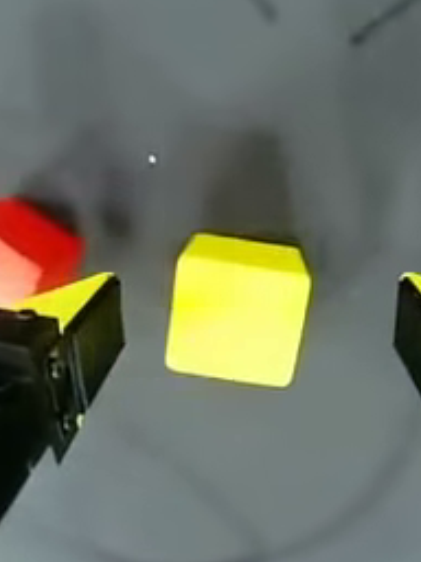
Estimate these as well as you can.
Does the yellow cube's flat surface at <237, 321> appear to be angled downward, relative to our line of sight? Yes.
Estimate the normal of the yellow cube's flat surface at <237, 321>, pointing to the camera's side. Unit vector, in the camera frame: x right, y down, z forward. x=-0.09, y=0.30, z=-0.95
